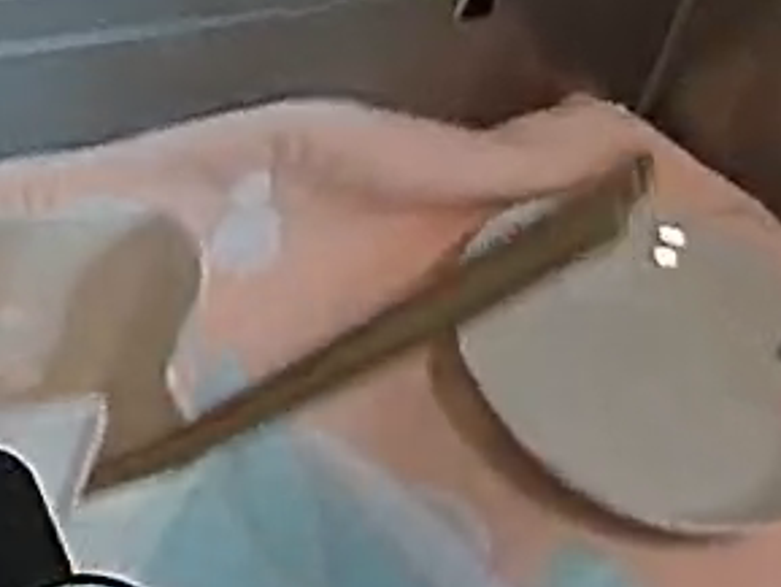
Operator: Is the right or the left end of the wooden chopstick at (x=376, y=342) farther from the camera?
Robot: Left.
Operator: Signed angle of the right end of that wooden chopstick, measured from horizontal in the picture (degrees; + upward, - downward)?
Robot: 29
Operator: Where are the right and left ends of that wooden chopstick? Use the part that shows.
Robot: (x=657, y=176) and (x=83, y=491)
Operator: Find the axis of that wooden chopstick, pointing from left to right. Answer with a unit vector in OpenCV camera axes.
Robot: [0.79, -0.42, -0.44]
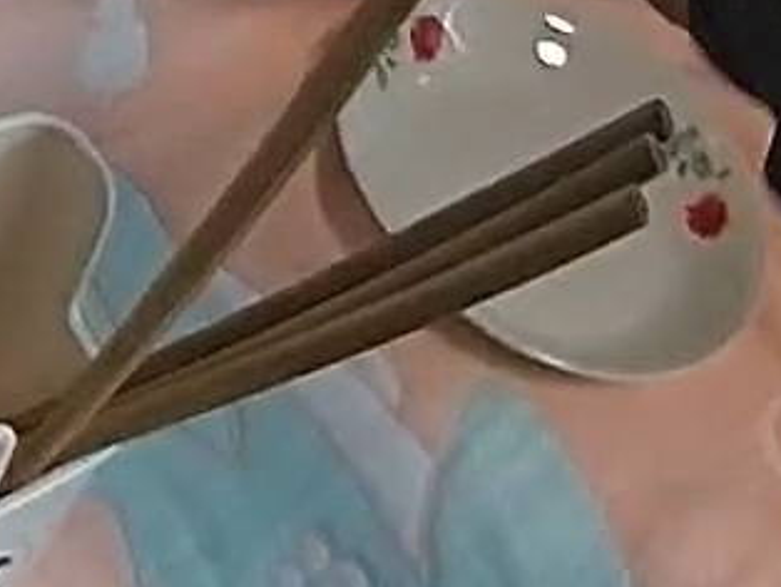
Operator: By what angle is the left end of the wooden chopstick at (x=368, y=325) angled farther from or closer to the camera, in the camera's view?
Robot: 27 deg farther.
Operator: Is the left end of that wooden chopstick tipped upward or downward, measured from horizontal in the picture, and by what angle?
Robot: 23 deg down.
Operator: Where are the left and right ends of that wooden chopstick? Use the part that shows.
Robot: (x=78, y=436) and (x=649, y=200)
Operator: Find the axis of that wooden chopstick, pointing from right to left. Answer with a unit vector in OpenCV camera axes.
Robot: [-0.85, 0.33, 0.41]
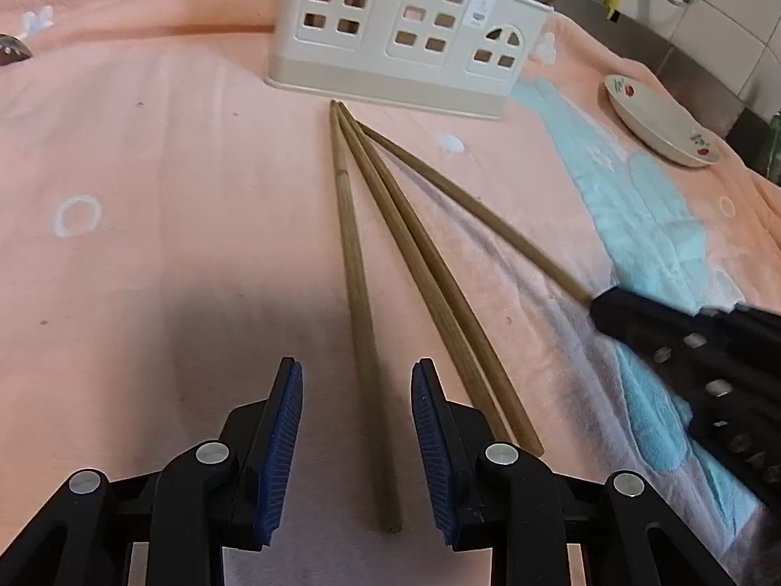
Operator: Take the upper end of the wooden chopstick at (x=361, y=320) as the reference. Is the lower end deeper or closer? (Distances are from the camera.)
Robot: Closer.
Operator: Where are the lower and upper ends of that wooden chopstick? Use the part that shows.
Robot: (x=391, y=533) and (x=331, y=106)
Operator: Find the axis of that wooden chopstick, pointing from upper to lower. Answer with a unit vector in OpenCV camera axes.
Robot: [0.16, 0.82, -0.55]
